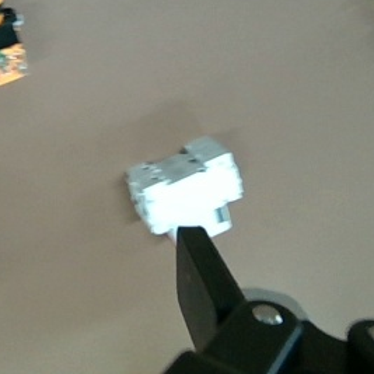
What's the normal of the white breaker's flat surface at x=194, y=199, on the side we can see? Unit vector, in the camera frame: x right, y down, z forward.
x=0.44, y=0.44, z=-0.78
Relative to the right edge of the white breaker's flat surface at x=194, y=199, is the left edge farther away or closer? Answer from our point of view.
Closer
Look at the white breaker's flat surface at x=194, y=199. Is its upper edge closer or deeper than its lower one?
Closer
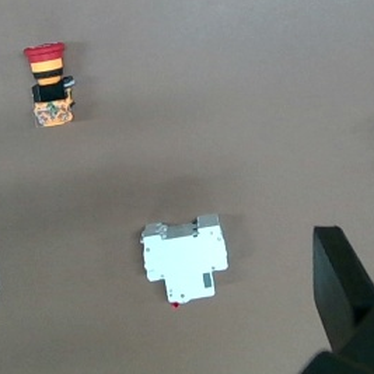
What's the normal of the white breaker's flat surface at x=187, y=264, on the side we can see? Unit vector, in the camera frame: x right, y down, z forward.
x=0.01, y=0.27, z=-0.96
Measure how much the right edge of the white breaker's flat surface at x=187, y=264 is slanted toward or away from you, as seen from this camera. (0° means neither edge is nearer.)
1 degree away from me
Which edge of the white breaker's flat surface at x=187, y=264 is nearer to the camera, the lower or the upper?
The upper edge
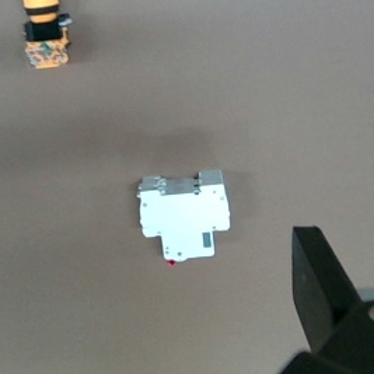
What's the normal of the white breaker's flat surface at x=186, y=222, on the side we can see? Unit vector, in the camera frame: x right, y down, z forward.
x=0.01, y=0.39, z=-0.92
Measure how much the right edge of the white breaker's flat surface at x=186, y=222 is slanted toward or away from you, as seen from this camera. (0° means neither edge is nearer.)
0 degrees
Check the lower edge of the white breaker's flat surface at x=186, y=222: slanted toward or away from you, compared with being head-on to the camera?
Away from me
